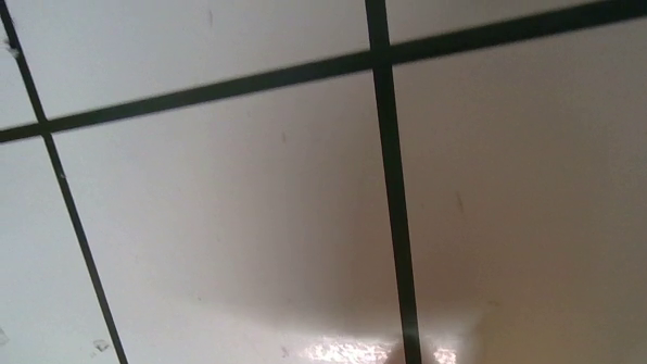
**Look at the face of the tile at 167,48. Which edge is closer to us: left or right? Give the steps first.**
Normal (right, down, forward): (-0.39, 0.16, -0.91)
Result: Right.

